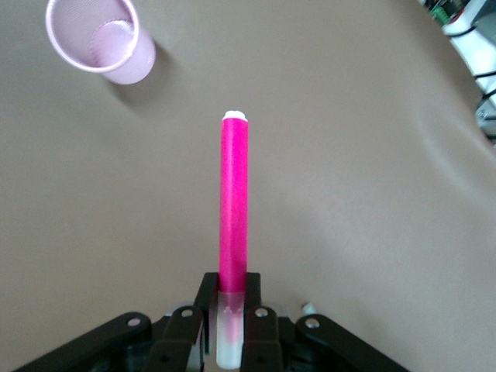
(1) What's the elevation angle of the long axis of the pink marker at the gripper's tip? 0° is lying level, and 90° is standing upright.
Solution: 16°
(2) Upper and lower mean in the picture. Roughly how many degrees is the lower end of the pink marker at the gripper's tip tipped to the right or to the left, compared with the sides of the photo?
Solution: left by 1°
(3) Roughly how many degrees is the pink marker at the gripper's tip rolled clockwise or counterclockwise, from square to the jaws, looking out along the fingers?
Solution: CW by 2°
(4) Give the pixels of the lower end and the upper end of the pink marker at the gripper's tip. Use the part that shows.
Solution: 230,368 and 236,111
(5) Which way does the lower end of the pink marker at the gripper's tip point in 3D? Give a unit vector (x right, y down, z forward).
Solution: (-0.02, 0.99, -0.11)
